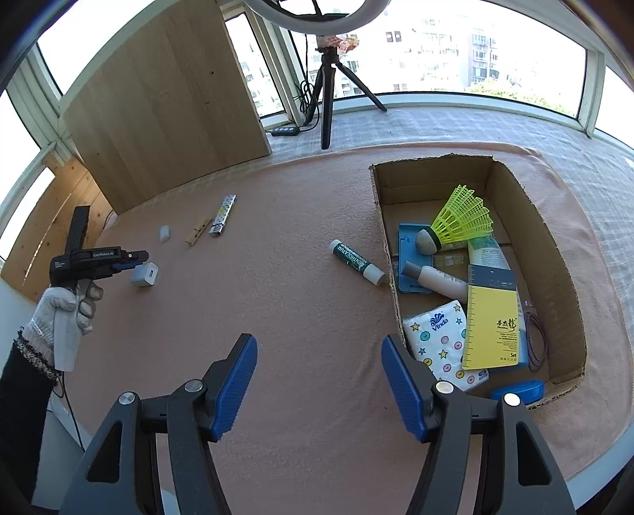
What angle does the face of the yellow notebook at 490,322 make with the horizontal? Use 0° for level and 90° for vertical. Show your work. Normal (right, down, forward): [-0.33, -0.61, -0.72]
Up: [-0.25, -0.54, -0.80]
Result: 8 deg
